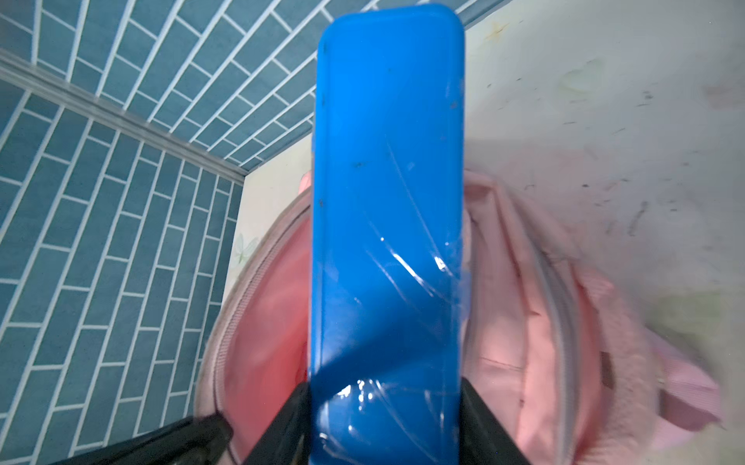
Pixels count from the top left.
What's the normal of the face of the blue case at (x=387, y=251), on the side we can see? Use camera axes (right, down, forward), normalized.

[-0.12, -0.08, -0.99]

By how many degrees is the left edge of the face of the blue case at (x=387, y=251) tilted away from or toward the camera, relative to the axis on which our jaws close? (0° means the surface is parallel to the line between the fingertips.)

away by 6°

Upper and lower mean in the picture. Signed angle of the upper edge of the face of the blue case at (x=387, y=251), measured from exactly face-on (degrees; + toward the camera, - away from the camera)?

-1

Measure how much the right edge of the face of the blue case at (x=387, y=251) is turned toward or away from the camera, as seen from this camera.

toward by 4°

